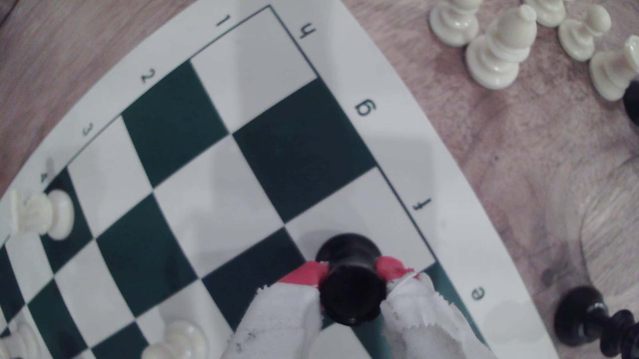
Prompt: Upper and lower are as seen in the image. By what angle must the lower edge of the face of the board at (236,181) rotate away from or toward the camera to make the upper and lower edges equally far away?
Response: Turn it away from the camera by 6 degrees

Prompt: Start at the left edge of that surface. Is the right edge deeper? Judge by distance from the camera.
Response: No

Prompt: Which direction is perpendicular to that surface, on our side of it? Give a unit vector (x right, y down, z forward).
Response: [-0.10, -0.10, -0.99]

